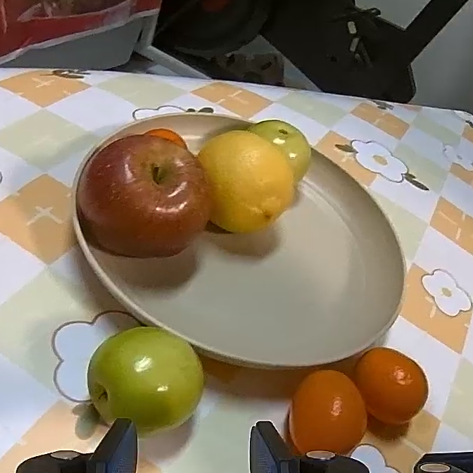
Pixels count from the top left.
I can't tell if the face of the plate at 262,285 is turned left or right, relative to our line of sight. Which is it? right
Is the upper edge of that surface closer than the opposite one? no
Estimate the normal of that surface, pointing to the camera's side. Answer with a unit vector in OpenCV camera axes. (0.31, -0.67, -0.67)
